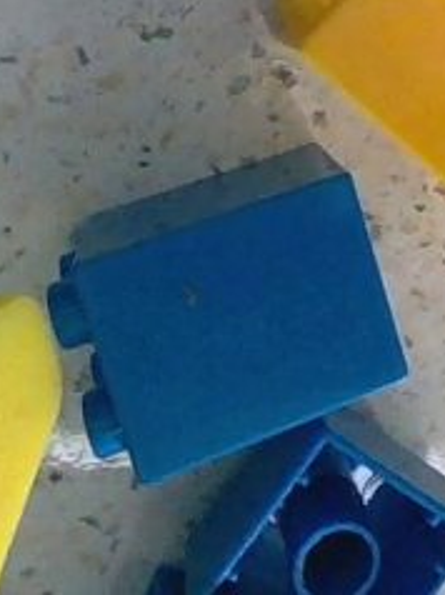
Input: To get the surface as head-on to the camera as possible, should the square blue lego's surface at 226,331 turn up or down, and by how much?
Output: turn it 15 deg up
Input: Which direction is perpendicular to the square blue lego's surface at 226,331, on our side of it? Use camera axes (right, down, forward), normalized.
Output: (0.04, 0.23, -0.97)
